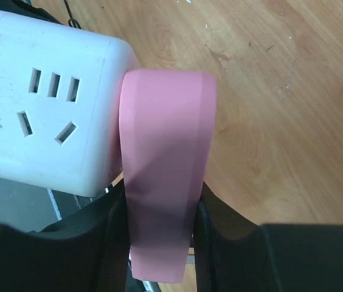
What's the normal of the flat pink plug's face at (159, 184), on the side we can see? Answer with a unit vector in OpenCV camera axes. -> (-0.07, 0.59, -0.81)
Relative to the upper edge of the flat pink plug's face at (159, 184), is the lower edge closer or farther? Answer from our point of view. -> Farther
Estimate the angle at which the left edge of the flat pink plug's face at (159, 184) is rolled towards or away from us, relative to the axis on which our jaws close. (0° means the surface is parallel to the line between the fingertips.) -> 3 deg away
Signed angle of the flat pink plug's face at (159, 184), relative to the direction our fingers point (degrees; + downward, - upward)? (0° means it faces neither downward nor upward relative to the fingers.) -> -14
